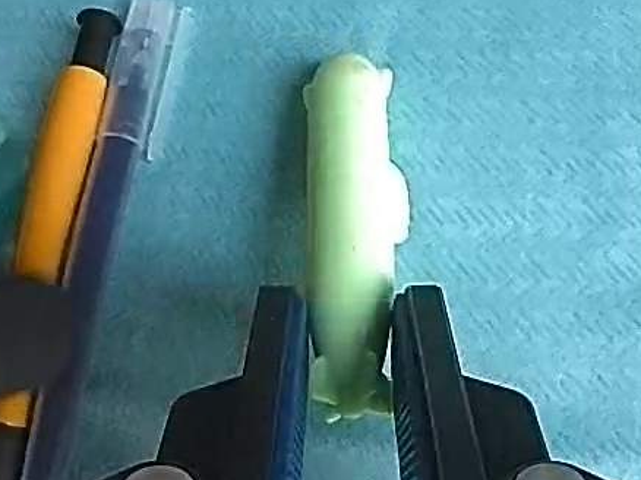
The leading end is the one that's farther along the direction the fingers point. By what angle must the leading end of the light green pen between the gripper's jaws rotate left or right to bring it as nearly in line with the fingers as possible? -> turn it 2 degrees right
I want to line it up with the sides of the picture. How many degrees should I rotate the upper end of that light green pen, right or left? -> turn it 2 degrees right
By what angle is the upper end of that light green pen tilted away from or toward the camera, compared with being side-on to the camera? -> 32 degrees away from the camera
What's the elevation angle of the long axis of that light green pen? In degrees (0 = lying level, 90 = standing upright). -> 10 degrees
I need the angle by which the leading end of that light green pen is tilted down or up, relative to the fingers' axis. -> 35 degrees up
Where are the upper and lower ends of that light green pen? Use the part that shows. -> [343, 53] and [354, 417]
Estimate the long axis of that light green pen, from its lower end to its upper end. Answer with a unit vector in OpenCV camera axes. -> (-0.01, -0.86, 0.51)
